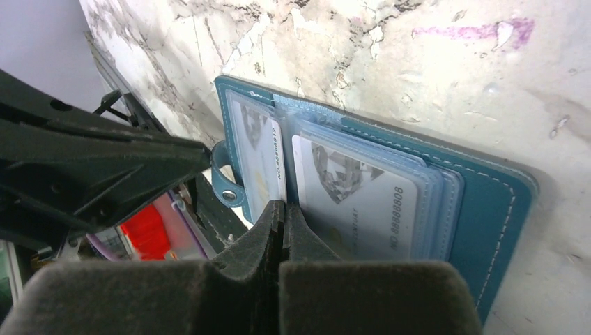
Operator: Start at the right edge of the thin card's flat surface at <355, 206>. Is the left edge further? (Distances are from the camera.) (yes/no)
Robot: yes
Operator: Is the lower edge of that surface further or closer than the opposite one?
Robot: further
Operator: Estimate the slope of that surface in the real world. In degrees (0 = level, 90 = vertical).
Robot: 4°
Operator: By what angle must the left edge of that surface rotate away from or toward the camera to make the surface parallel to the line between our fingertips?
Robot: turn it 49° toward the camera
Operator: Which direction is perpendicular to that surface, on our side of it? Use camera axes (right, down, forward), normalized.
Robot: [-0.76, 0.33, -0.56]
